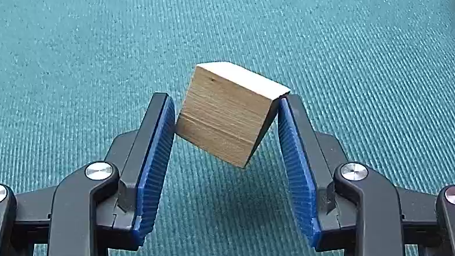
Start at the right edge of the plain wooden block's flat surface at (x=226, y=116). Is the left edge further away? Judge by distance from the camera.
Yes.
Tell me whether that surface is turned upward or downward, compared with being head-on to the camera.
Downward.
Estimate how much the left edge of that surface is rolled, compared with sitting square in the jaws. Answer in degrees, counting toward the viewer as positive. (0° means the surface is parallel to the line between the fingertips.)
-24
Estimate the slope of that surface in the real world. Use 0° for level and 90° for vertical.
46 deg.
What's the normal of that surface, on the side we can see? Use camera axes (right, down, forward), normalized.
x=-0.38, y=0.26, z=-0.89
